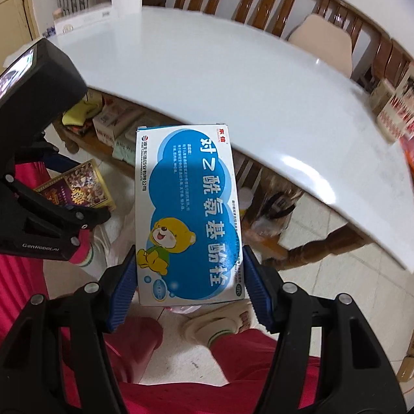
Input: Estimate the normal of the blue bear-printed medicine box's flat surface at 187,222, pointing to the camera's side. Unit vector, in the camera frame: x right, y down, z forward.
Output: [0.05, -0.22, -0.97]
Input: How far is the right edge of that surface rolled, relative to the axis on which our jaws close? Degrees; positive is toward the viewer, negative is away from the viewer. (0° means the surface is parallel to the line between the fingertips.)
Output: 1
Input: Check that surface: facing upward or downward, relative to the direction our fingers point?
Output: Upward.
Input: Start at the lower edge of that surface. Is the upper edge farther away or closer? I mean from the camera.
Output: Farther away.
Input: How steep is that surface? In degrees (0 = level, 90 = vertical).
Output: 11°.
